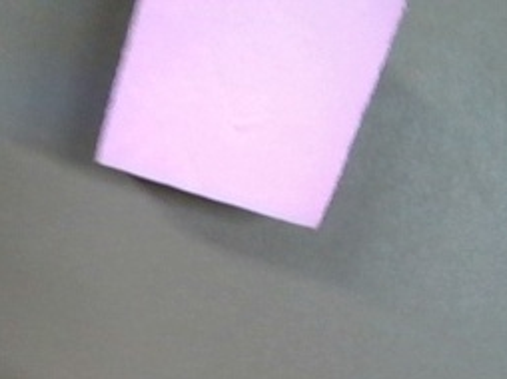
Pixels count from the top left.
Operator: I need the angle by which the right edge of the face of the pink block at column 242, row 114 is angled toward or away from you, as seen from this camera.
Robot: Away from me by 5°.
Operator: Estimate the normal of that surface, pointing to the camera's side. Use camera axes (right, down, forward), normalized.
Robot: (0.11, 0.10, -0.99)
